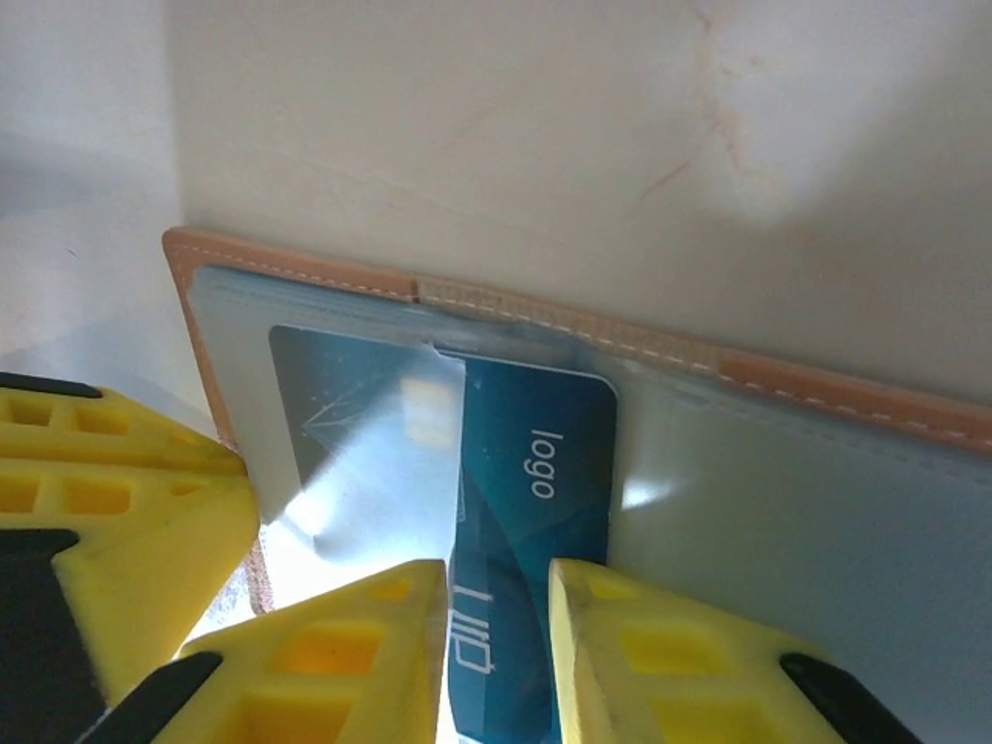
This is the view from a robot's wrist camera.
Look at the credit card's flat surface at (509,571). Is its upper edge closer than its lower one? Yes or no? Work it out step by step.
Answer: Normal (right, down, forward): (-0.41, 0.35, -0.84)
Result: Yes
